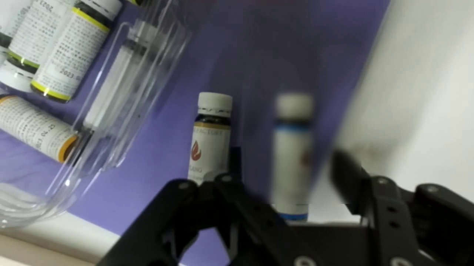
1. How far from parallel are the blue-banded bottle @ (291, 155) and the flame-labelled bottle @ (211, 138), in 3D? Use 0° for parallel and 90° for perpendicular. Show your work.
Ends: upper (294, 92); lower (289, 219)
Axis, lower to upper (right, down, forward): x=0.05, y=-1.00, z=0.01
Other ends: upper (216, 92); lower (205, 185)
Other axis, lower to upper: x=0.11, y=-0.99, z=0.12
Result: 7 degrees.
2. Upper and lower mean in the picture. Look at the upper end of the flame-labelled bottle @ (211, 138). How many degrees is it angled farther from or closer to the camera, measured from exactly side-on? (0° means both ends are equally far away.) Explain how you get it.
Ends: upper (216, 92); lower (205, 185)
Axis, lower to upper (right, down, forward): x=0.11, y=-0.99, z=0.12
Result: Farther by 5 degrees.
